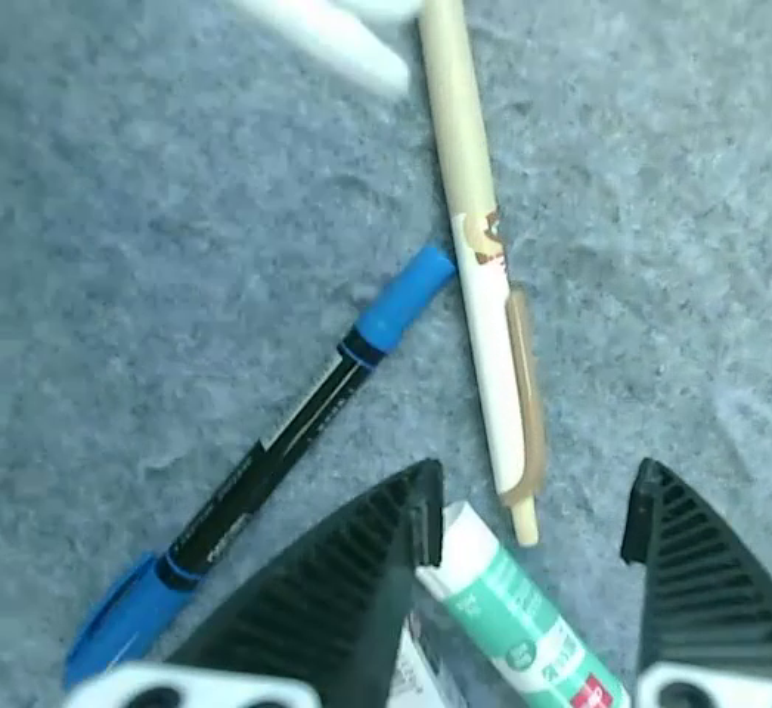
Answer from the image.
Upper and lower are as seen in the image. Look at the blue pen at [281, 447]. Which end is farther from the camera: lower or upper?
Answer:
The lower end
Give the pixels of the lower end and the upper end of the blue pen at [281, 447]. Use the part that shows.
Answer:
[74, 691] and [446, 253]
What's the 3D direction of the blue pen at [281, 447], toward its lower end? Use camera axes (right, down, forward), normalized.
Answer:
[-0.63, 0.75, 0.18]
